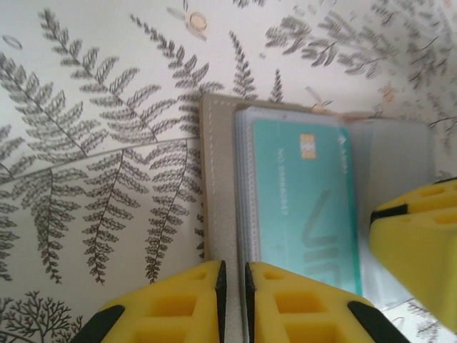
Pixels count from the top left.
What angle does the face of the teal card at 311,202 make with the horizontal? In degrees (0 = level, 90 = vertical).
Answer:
1°.
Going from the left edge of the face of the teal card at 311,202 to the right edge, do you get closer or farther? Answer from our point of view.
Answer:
Farther.
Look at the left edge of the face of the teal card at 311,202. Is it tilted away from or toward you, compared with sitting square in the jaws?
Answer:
Toward me.
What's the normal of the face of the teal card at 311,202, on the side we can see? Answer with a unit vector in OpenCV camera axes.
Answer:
[0.43, -0.11, -0.90]
